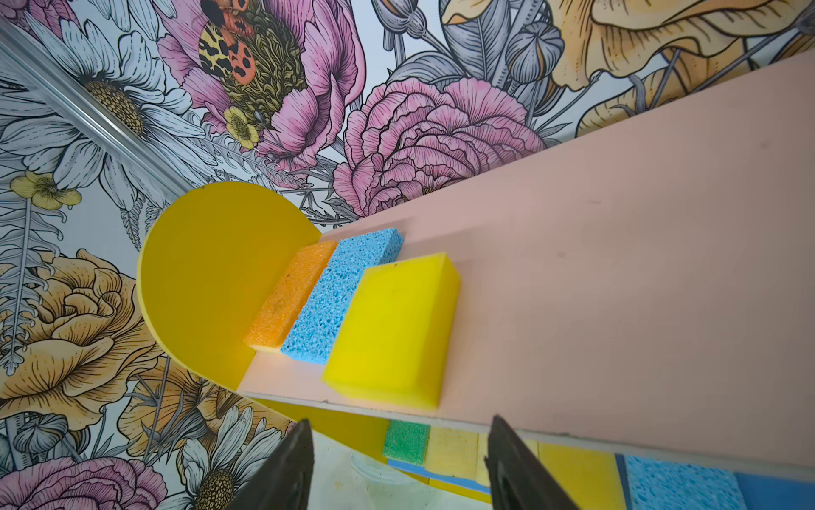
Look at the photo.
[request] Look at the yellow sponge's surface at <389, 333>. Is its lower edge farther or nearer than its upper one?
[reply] Nearer.
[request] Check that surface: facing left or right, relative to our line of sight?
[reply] Left.
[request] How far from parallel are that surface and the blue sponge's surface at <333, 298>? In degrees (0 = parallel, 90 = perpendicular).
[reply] 2°.
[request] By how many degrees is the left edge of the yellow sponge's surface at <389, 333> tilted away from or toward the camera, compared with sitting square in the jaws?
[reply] Away by 32°.
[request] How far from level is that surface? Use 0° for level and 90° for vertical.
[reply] 1°.
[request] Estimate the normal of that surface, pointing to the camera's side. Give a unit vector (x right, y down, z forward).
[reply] [-0.51, -0.62, -0.59]
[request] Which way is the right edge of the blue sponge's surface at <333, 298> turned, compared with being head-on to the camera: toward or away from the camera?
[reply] Toward.
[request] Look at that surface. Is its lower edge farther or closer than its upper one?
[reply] Closer.
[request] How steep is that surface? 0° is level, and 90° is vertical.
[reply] 1°.
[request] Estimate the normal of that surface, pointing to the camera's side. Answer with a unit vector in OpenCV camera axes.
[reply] [-0.51, -0.64, -0.58]
